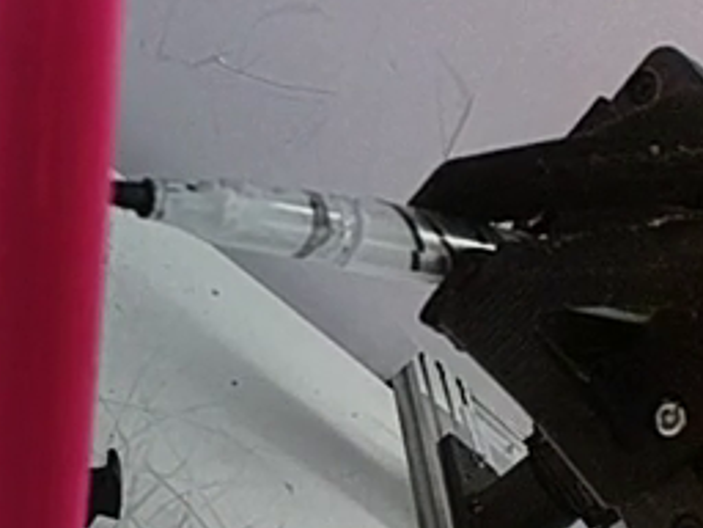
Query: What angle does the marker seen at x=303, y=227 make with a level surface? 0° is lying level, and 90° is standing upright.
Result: 17 degrees
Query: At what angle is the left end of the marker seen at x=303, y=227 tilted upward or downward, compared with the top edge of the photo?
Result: 9 degrees upward
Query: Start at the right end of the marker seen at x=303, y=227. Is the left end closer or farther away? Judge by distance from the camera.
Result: Closer
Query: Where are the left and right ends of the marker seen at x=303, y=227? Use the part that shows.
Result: x=112, y=196 and x=493, y=259
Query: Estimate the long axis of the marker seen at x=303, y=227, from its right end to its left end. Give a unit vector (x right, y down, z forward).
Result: [-0.79, -0.12, -0.60]
